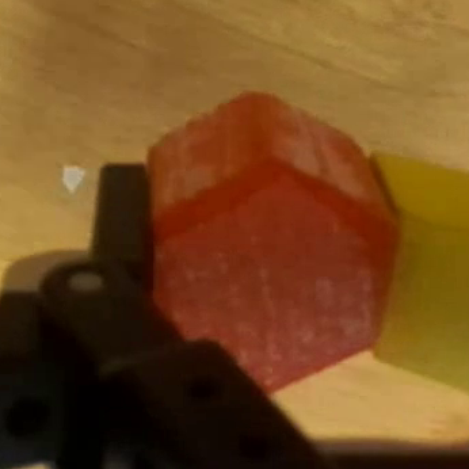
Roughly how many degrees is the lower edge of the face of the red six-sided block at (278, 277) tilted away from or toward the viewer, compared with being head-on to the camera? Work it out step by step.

Normal (right, down, forward): [0.19, 0.39, -0.90]
Result: away from the viewer by 26 deg

